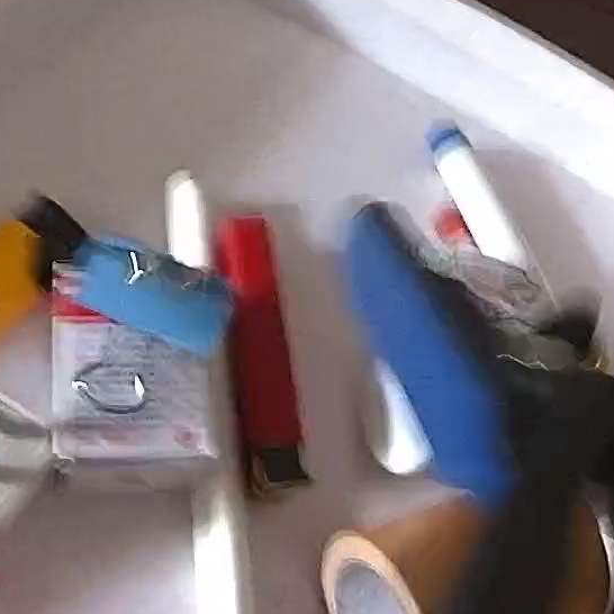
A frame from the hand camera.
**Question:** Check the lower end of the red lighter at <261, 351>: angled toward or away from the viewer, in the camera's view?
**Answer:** toward

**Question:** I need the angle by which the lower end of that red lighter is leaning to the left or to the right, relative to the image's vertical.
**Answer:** 7° right

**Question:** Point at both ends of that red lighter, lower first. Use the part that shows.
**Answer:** <277, 489> and <241, 212>

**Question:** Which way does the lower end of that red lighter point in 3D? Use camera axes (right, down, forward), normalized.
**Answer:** (0.18, 0.91, -0.37)

